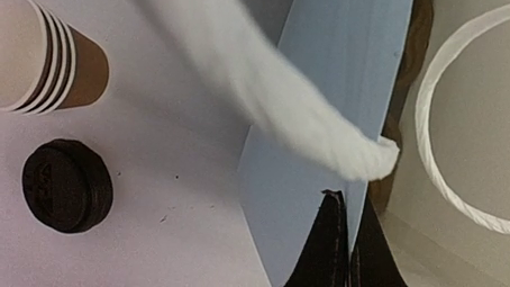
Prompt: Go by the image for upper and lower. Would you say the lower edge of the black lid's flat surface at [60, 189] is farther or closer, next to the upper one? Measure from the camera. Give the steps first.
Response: Normal (right, down, forward): (-0.13, 0.09, -0.99)
Result: farther

